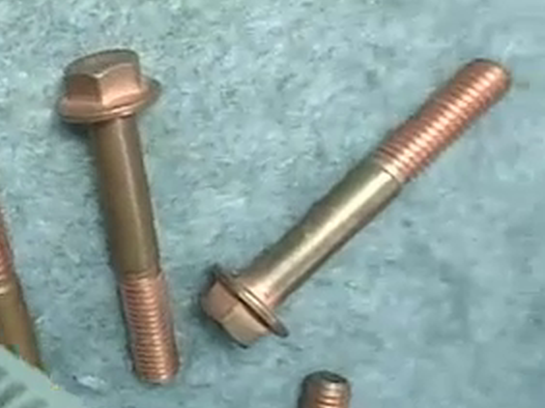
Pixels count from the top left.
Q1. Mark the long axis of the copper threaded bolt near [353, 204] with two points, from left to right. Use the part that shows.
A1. [223, 329] and [499, 64]

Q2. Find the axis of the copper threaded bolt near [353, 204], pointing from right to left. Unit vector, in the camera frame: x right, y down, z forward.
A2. x=-0.68, y=0.71, z=-0.15

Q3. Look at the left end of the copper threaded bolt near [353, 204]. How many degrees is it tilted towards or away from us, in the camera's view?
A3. Towards by 12°.

